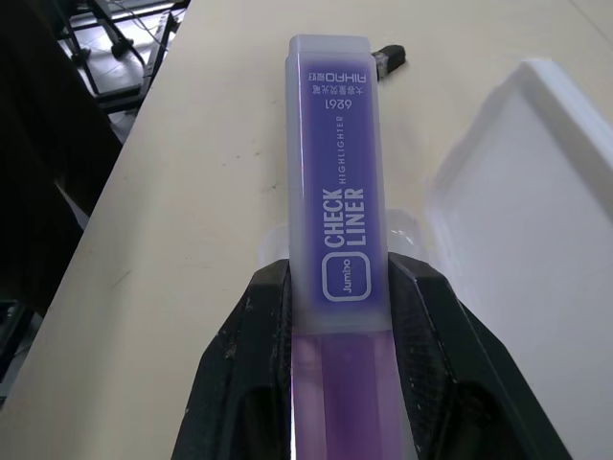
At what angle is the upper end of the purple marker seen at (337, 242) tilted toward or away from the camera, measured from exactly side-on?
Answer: 6° away from the camera.
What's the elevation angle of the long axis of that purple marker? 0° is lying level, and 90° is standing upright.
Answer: 30°.
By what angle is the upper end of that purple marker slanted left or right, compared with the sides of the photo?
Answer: 3° left.
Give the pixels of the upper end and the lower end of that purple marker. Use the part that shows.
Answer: (325, 33) and (349, 459)
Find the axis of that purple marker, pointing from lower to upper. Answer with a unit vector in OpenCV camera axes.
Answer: (-0.05, -0.99, 0.11)
